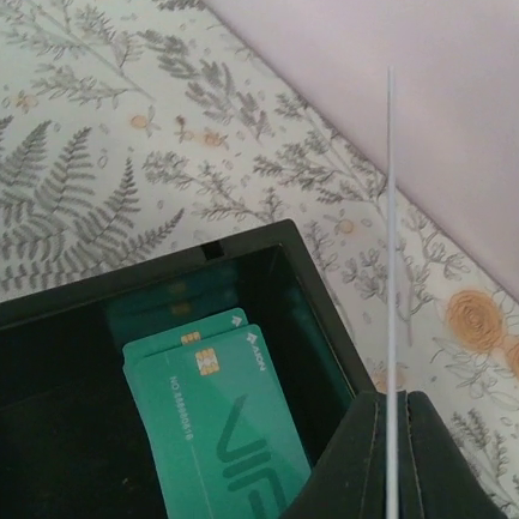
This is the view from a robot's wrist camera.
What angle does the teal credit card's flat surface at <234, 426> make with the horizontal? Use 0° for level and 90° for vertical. 3 degrees
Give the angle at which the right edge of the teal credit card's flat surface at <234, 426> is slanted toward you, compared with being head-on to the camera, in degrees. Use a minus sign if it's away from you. -1
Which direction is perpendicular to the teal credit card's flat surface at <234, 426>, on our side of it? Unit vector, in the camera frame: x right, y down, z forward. x=0.06, y=-0.40, z=-0.92
